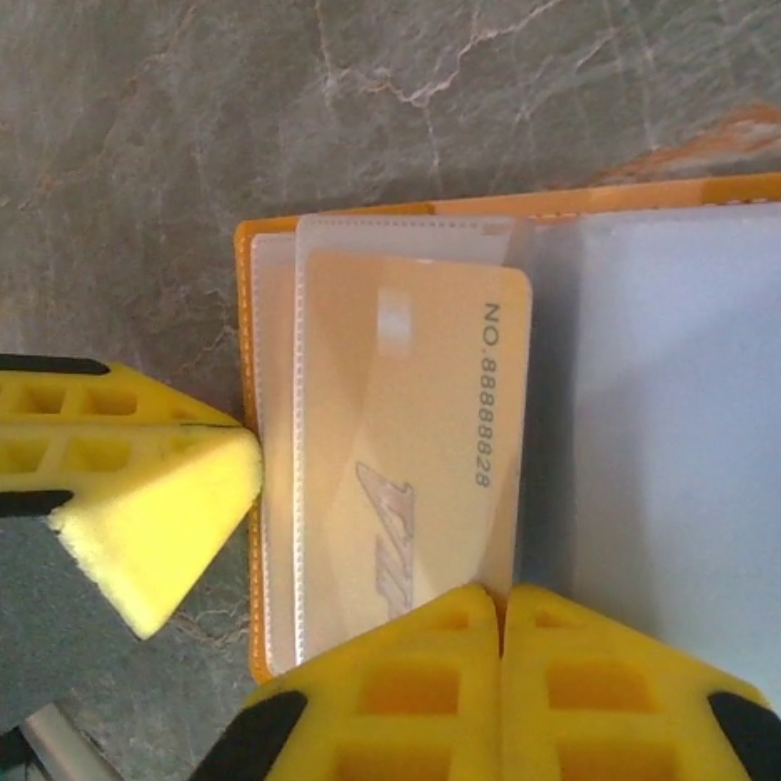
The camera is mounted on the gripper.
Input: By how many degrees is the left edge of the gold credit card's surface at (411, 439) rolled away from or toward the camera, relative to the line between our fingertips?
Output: away by 43 deg
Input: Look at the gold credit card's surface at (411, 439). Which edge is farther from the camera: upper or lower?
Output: lower
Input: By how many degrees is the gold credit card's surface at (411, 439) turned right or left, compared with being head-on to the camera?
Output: left by 52 deg
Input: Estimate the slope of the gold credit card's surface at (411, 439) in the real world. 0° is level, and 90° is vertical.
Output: 7 deg
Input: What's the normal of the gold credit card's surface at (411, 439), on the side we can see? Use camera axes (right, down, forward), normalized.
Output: [-0.80, 0.12, -0.59]
